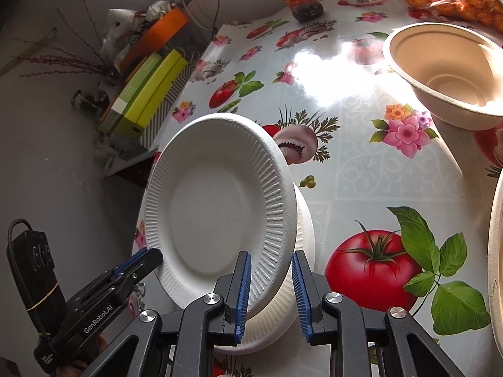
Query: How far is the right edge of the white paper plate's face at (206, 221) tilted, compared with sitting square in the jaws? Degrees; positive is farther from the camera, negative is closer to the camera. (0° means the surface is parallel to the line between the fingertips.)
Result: -29
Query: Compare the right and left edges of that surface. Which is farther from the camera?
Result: left
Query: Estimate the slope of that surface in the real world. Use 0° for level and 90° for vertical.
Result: 17°
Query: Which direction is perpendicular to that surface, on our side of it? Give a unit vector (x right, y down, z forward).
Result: [-0.54, -0.13, -0.83]
